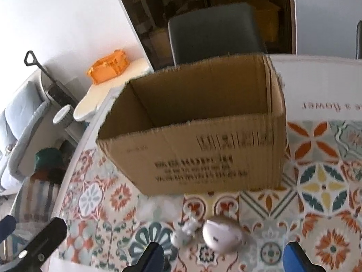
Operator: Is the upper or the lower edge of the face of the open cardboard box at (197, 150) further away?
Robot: Lower
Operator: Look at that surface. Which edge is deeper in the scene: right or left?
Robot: Left
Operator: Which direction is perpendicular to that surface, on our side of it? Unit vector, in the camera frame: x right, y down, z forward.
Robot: [-0.15, 0.74, -0.65]
